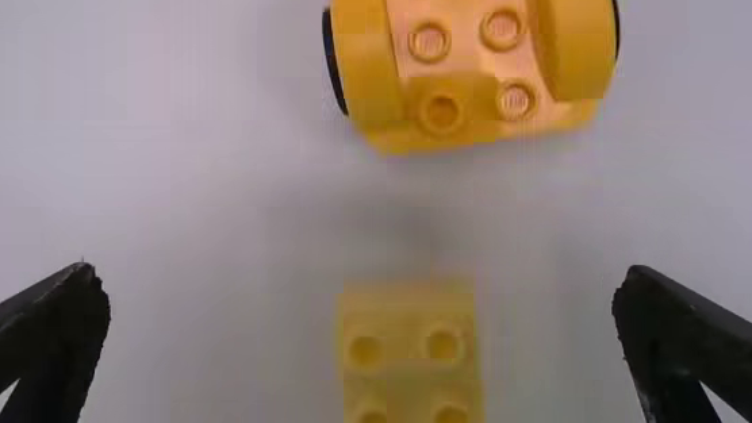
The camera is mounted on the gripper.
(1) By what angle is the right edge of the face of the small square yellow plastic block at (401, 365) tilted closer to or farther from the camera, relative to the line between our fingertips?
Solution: 6 degrees closer.
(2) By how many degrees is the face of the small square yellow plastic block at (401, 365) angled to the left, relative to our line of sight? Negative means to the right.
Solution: 2
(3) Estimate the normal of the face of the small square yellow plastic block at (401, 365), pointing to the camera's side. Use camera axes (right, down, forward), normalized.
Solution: x=-0.07, y=0.06, z=-1.00
